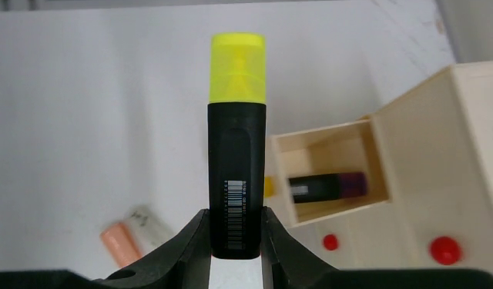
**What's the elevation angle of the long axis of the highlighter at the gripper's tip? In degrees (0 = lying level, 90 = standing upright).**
14°.

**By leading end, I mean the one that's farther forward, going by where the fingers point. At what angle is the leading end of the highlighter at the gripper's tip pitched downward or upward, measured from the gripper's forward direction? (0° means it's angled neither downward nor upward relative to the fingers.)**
Upward by 43°.

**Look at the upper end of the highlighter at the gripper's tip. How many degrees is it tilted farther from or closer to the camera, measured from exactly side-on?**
Farther from the camera by 3°.

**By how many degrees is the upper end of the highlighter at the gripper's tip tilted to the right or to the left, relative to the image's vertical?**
To the right by 1°.

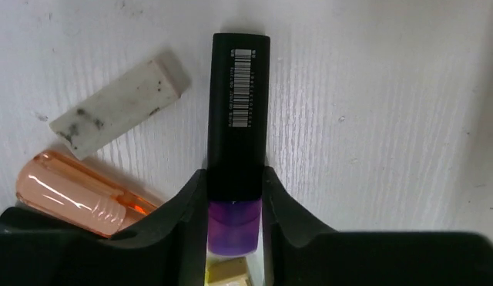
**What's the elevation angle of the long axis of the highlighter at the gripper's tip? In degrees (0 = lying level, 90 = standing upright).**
6°.

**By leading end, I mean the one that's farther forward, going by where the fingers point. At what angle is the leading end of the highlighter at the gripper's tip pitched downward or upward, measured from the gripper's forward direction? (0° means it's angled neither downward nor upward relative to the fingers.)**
Upward by 53°.

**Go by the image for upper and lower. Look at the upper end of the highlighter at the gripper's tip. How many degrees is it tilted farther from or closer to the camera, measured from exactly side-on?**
Closer to the camera by 17°.

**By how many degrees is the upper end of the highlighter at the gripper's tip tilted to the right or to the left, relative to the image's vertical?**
To the right by 2°.

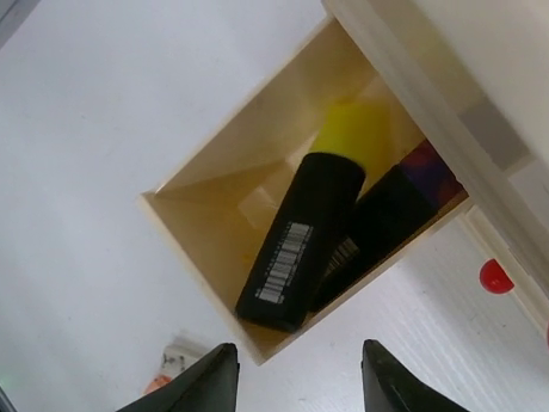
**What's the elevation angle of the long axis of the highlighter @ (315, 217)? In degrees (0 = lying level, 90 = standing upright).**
34°.

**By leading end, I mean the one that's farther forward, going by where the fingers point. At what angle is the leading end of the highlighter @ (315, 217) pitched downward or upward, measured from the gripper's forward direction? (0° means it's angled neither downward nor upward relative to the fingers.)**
Upward by 15°.

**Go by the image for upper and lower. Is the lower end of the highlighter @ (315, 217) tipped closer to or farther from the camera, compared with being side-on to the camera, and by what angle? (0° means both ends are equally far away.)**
Closer to the camera by 33°.

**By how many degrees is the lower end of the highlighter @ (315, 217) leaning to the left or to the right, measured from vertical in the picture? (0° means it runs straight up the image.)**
To the left by 25°.

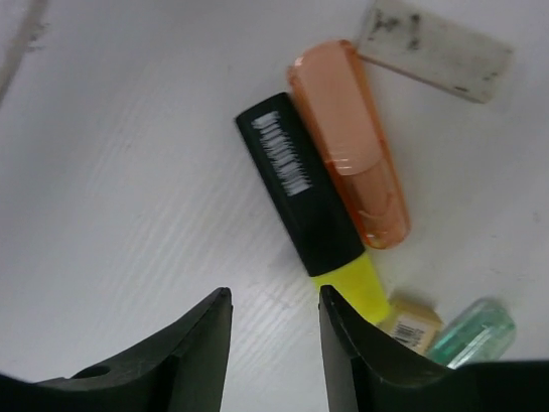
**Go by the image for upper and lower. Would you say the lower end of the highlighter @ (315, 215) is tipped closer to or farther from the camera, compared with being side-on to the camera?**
Farther from the camera.

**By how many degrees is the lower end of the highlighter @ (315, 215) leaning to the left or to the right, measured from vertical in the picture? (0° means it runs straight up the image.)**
To the right by 29°.

